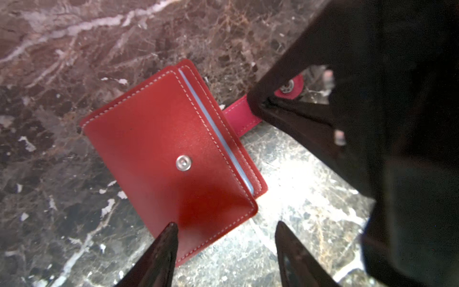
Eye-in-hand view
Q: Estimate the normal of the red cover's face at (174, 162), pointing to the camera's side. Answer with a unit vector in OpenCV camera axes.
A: x=0.08, y=0.08, z=-0.99
